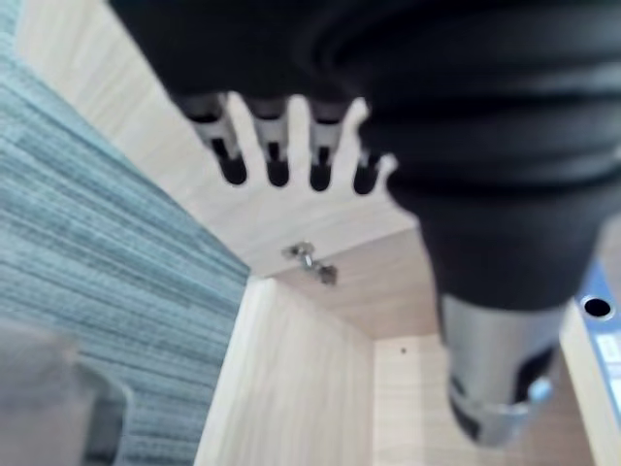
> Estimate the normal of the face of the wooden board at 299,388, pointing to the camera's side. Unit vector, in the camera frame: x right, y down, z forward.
[0.72, -0.30, -0.63]
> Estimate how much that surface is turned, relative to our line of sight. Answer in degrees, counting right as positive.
44
